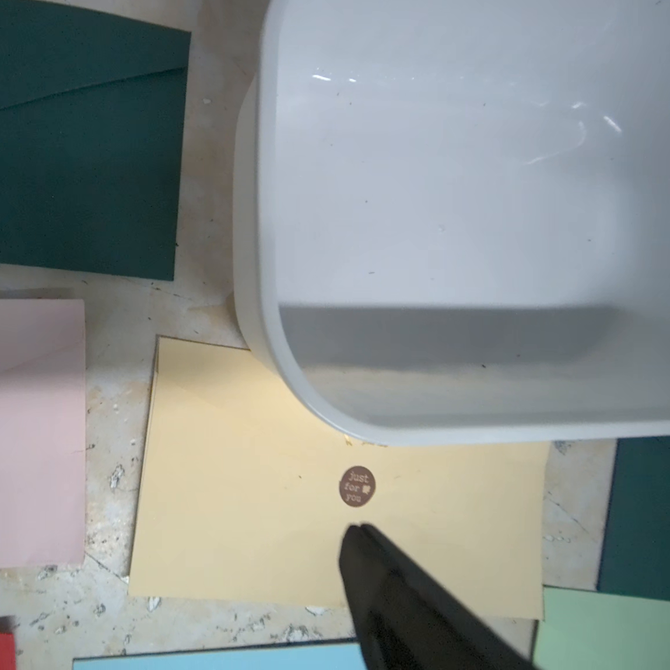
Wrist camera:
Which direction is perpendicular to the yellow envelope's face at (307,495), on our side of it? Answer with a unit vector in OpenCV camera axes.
[0.52, 0.03, -0.85]

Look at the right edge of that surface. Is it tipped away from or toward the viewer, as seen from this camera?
Away

